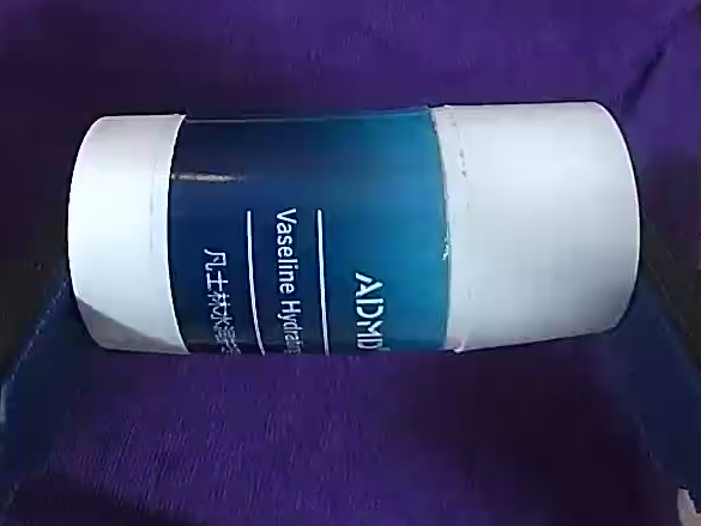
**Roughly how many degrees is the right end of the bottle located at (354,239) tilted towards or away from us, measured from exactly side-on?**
away by 2 degrees

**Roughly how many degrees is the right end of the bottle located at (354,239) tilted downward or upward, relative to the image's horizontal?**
up by 2 degrees

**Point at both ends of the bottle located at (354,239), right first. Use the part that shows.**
(639,218) and (68,236)

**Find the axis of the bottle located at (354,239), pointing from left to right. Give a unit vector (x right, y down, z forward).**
[1.00, -0.03, 0.03]

